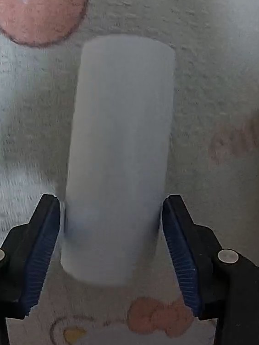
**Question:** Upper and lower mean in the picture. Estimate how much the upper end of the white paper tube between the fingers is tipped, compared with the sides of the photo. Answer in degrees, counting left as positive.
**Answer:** -8

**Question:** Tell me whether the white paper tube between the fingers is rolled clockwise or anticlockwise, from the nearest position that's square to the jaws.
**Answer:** Clockwise.

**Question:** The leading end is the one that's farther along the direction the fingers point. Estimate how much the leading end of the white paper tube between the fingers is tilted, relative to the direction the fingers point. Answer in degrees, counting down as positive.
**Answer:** -73

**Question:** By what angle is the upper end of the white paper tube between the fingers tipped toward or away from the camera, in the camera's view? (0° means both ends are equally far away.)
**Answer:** 5 deg toward the camera.

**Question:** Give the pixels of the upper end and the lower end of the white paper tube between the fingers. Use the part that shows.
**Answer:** x=133, y=36 and x=98, y=285

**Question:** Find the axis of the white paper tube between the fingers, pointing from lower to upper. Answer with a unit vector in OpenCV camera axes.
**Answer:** [0.14, -0.98, -0.11]

